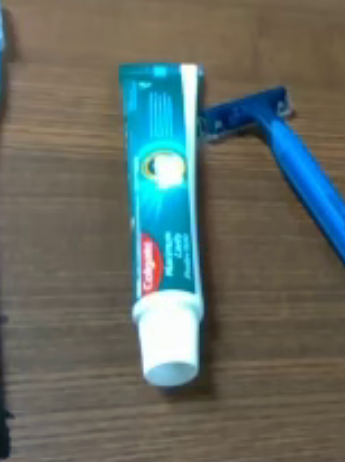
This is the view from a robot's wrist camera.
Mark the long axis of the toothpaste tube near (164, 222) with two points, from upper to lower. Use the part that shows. (160, 63) and (169, 387)
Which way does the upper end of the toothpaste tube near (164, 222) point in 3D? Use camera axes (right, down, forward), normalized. (-0.04, -0.78, 0.62)
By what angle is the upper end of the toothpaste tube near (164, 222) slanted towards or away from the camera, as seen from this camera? away from the camera by 41°
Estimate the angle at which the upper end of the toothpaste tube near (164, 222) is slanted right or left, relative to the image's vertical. left by 2°
